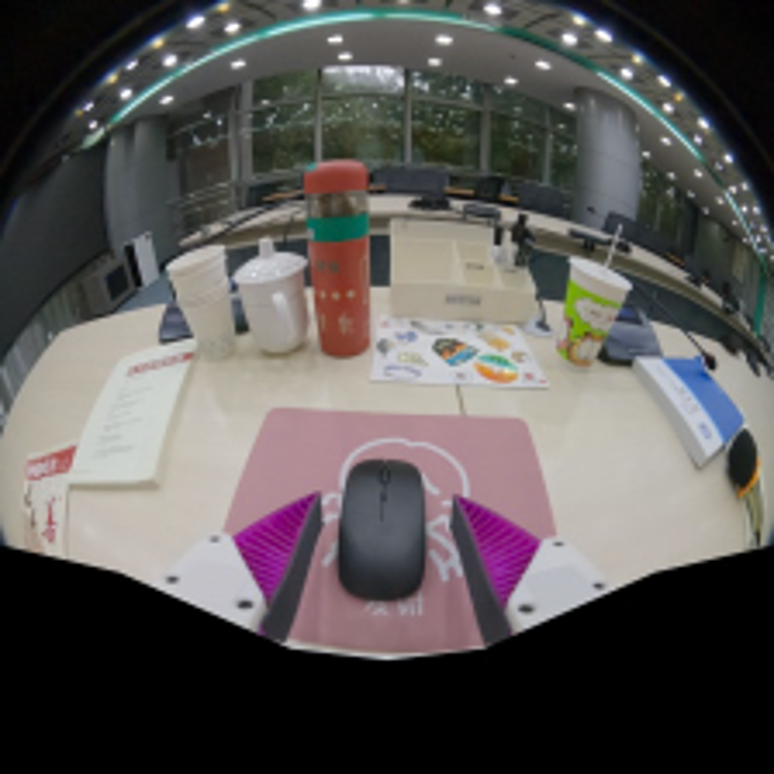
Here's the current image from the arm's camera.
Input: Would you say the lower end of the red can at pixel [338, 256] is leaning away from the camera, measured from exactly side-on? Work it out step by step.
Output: Ends: lower [346, 355]; upper [335, 160]
Axis, upper to lower (right, down, forward): (0.00, 0.78, 0.63)
Result: Yes.
